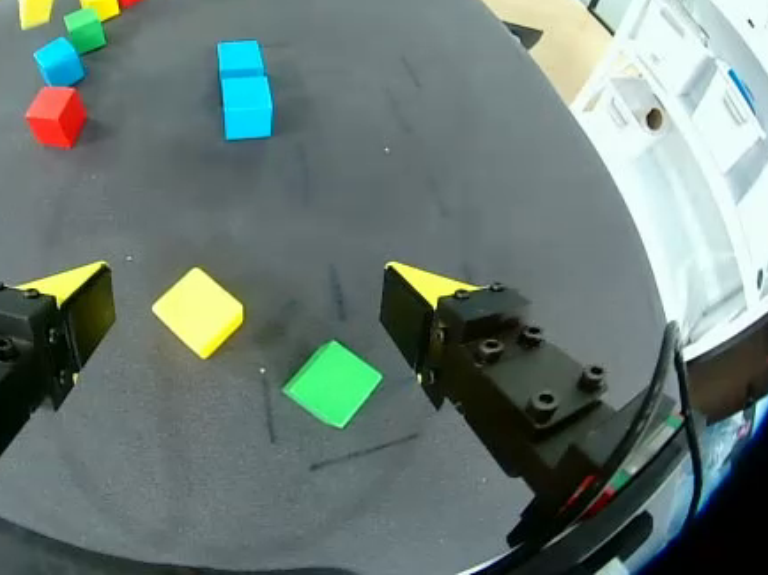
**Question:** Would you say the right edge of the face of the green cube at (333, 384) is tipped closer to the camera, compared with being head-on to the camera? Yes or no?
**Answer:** no

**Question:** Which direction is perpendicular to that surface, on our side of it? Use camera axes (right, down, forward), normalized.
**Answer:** x=0.31, y=-0.30, z=-0.90

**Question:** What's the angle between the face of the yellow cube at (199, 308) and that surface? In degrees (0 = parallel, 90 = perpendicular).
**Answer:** 1°

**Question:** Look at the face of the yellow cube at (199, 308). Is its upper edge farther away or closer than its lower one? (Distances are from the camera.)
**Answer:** farther away

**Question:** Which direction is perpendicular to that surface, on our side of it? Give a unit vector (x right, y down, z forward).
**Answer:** x=0.31, y=-0.29, z=-0.91

